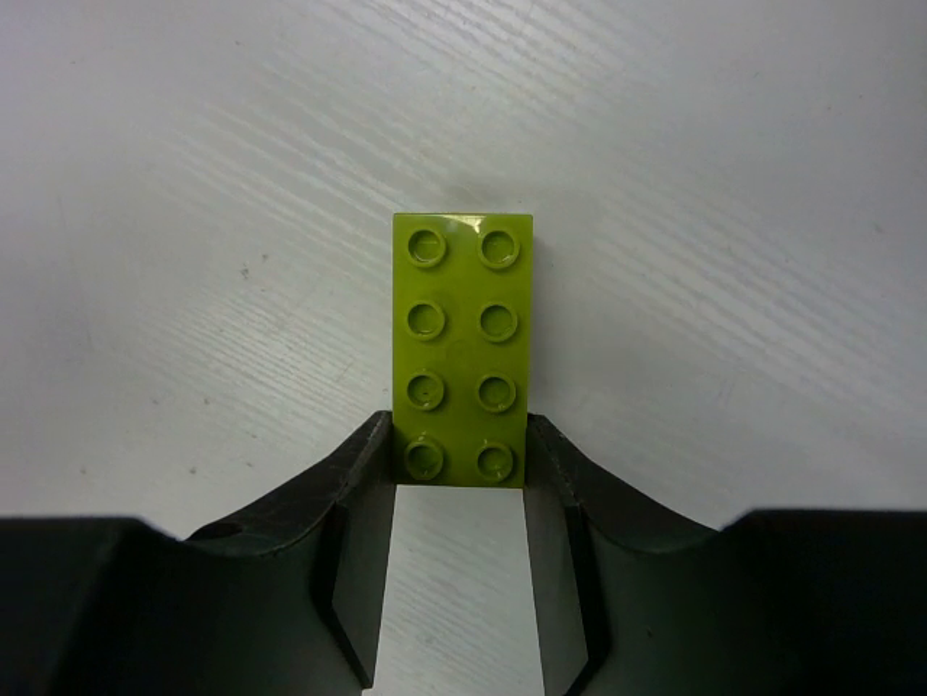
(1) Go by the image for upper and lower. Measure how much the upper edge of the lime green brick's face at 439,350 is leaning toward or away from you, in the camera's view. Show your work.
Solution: Normal (right, down, forward): x=-0.09, y=0.10, z=-0.99
Result: 6° toward
